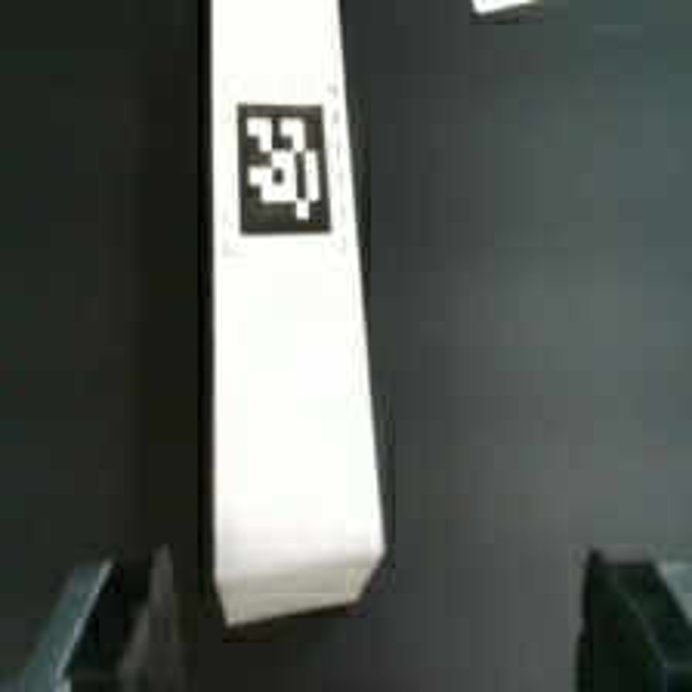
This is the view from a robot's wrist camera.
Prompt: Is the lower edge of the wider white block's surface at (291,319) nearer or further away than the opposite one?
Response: Nearer.

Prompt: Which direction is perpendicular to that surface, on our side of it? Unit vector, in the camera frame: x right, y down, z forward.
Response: (0.13, -0.44, -0.89)

